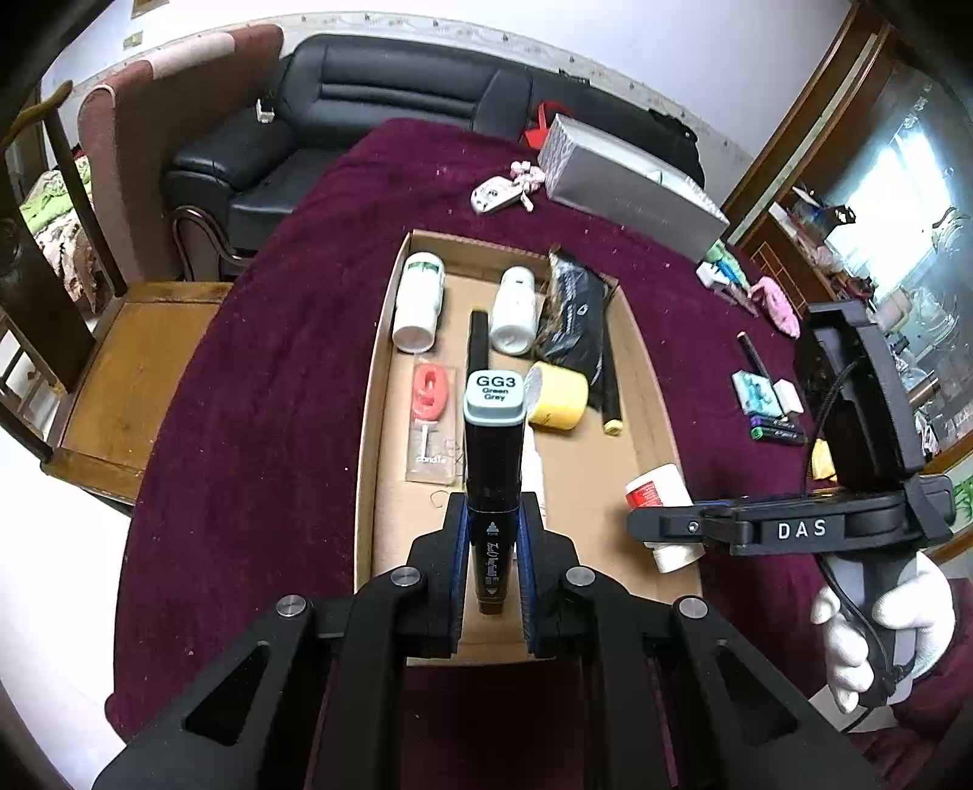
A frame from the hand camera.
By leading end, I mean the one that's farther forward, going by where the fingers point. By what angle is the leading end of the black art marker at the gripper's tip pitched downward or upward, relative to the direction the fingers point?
70° down
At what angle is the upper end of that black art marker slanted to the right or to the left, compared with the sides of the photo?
2° right
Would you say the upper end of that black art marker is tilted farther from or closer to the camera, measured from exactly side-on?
closer
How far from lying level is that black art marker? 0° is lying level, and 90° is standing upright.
60°
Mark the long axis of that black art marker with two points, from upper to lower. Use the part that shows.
(498, 370) and (491, 614)
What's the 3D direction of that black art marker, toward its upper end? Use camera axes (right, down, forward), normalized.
x=0.00, y=-0.84, z=-0.55
